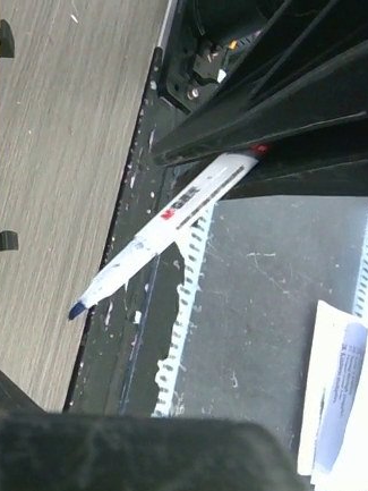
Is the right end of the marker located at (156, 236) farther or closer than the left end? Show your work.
Ends: right (258, 139); left (69, 318)
Axis, left to right (right, down, forward): [0.64, -0.67, 0.39]
Result: farther
